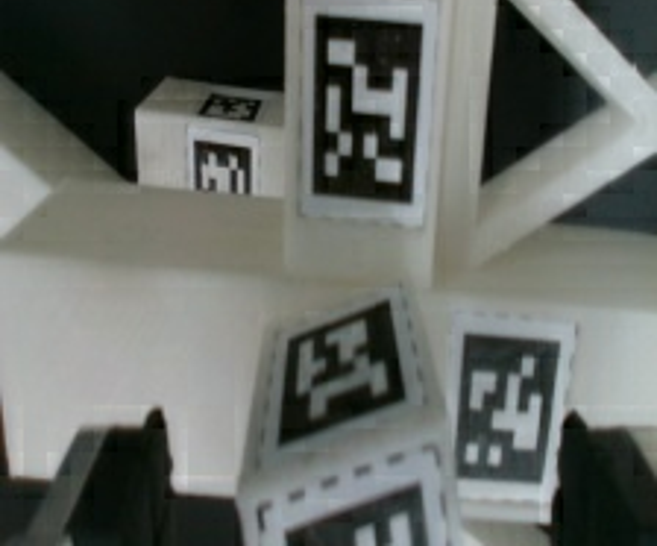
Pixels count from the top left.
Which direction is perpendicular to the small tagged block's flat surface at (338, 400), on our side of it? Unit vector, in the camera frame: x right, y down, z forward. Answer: x=-0.23, y=-0.90, z=-0.37
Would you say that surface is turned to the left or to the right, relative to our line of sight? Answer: left
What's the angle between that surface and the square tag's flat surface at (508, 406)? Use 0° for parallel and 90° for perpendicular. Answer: 89°
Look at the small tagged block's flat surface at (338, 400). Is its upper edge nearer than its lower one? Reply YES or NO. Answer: NO
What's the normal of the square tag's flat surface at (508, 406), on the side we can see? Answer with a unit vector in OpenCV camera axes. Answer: x=-0.03, y=0.37, z=-0.93
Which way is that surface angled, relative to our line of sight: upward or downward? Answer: down
